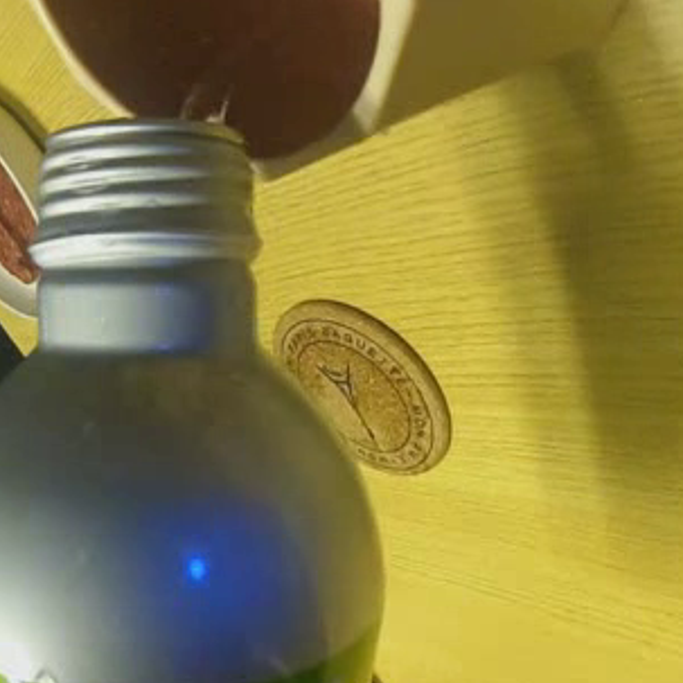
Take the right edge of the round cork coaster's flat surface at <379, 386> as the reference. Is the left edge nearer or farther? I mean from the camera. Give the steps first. Normal (right, down, forward): x=-0.60, y=0.51, z=-0.62
Result: Farther.
